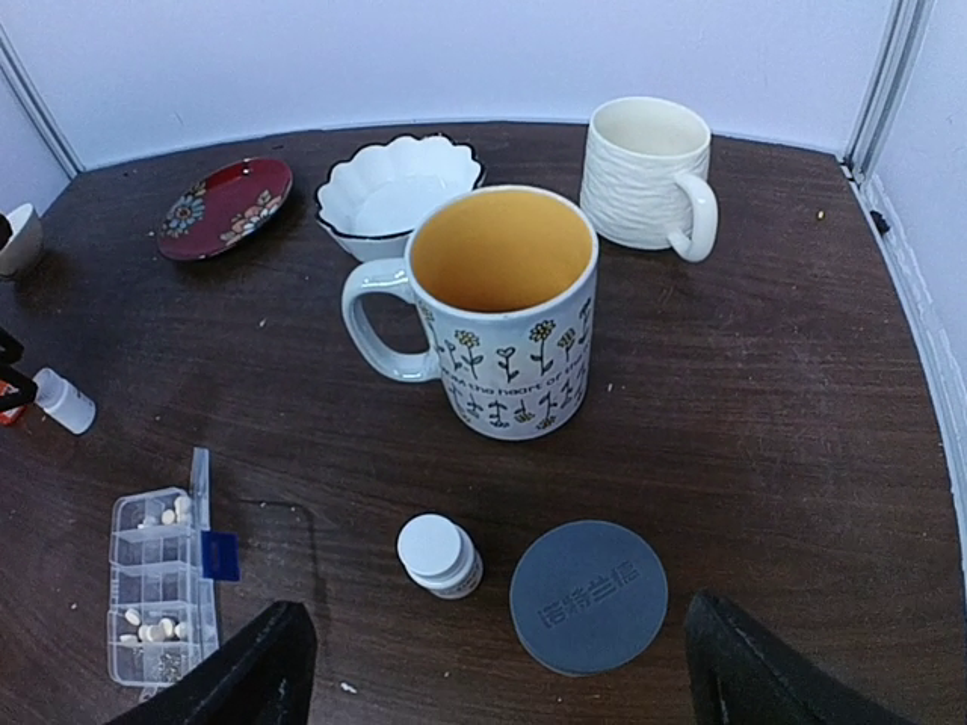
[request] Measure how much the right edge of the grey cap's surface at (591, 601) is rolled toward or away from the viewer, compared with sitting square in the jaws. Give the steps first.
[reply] Normal (right, down, forward): x=-0.11, y=-0.59, z=-0.80
Line between the fingertips: x=1.00, y=-0.02, z=-0.03
Result: 4 degrees toward.
